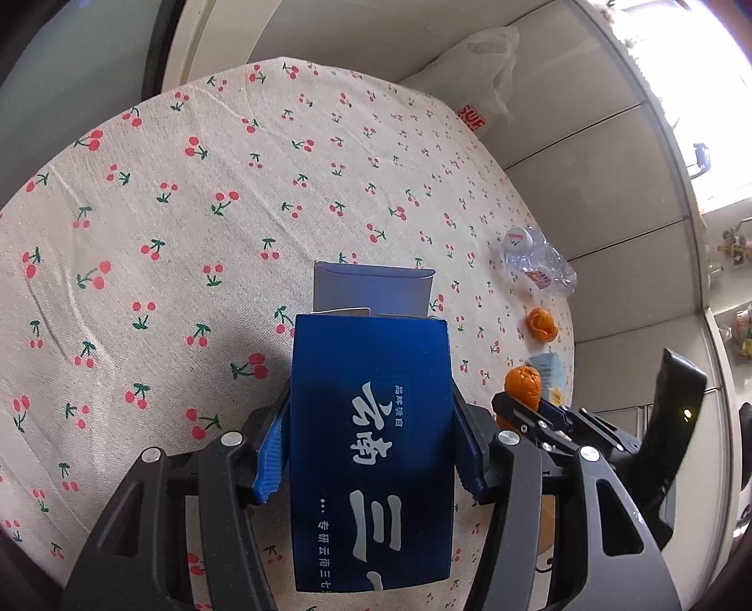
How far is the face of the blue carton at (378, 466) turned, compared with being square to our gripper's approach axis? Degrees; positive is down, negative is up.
-39
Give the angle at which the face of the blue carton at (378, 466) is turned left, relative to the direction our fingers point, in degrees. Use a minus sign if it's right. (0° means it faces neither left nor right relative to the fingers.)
-6
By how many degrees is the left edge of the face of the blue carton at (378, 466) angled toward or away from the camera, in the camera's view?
Toward by 7°
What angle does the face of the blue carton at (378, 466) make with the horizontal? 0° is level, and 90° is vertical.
32°
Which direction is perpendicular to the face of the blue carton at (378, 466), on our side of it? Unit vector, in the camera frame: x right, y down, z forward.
(0.11, -0.42, -0.90)
